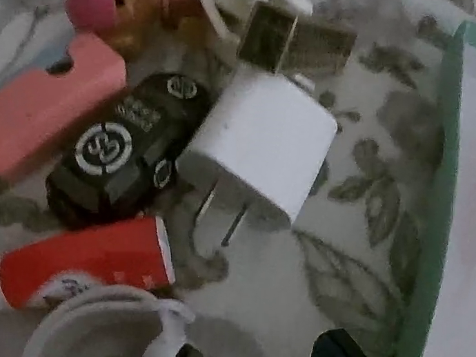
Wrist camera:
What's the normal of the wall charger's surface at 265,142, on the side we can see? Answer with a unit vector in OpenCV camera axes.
[0.36, -0.26, -0.90]
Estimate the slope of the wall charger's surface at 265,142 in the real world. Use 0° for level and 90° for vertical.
18°
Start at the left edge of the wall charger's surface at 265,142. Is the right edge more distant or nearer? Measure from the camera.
more distant
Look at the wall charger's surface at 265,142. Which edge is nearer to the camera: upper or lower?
the lower edge
